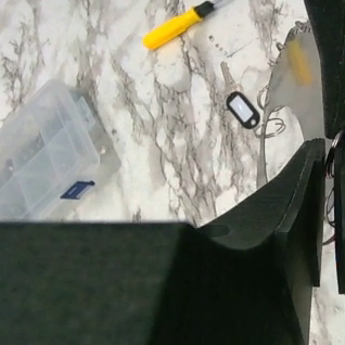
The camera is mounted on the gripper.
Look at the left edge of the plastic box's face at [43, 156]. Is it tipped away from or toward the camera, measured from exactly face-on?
Away from the camera

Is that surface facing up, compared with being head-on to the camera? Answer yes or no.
Yes

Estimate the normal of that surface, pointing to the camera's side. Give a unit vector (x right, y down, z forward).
x=-0.65, y=-0.09, z=-0.75

